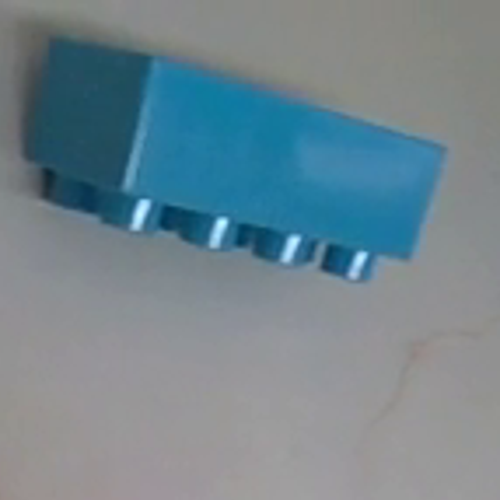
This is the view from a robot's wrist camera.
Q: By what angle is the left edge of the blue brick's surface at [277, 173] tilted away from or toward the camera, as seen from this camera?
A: Toward the camera by 38 degrees
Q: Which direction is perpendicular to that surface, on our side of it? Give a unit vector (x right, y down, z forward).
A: (0.59, 0.17, -0.79)
